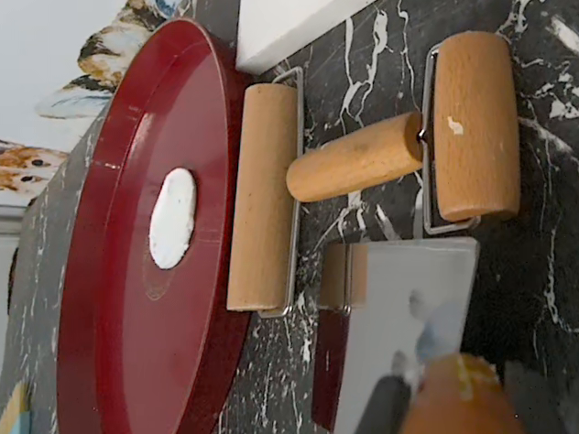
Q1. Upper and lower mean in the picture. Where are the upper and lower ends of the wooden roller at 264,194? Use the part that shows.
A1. 270,83 and 258,313

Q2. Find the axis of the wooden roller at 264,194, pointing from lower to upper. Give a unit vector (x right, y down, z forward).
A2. x=0.01, y=-0.99, z=0.15

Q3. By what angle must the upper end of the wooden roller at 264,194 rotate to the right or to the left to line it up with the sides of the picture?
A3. Turn it 3° left.

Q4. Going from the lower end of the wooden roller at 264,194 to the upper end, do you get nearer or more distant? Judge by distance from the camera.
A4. More distant.

